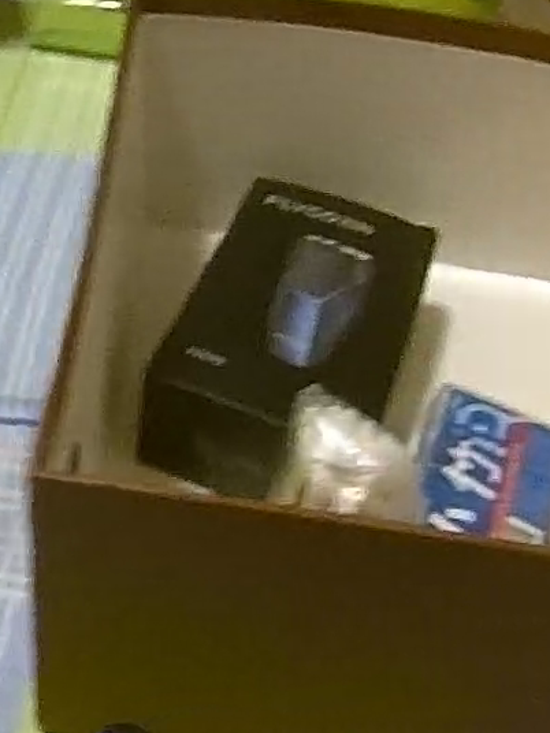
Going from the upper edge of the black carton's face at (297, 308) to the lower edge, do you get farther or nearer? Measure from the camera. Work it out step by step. Normal (right, down, forward): [0.15, -0.70, -0.70]
Result: nearer
